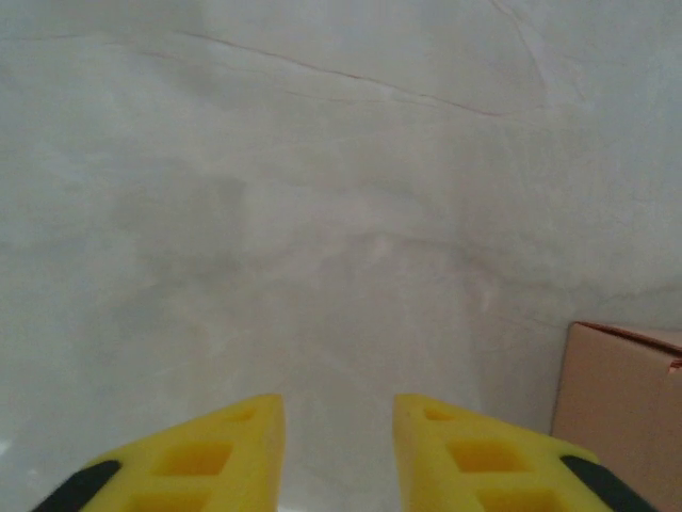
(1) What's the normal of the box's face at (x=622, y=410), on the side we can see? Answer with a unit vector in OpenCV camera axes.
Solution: x=-0.97, y=-0.11, z=-0.20
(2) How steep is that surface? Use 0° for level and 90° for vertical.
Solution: 81 deg
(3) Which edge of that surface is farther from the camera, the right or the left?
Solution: left
